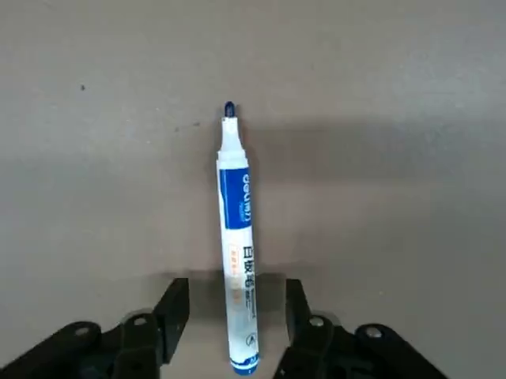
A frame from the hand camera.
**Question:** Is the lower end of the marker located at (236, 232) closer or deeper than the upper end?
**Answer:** deeper

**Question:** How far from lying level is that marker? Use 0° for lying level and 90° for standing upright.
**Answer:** 1 degree

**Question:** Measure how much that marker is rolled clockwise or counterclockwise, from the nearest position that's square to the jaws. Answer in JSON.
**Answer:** {"direction": "counterclockwise", "degrees": 3}

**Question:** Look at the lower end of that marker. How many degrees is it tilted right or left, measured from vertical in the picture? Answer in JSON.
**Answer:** {"direction": "right", "degrees": 3}

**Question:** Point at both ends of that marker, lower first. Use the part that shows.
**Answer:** (245, 374) and (229, 102)

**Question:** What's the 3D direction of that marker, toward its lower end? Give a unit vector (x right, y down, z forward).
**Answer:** x=0.05, y=0.99, z=0.12

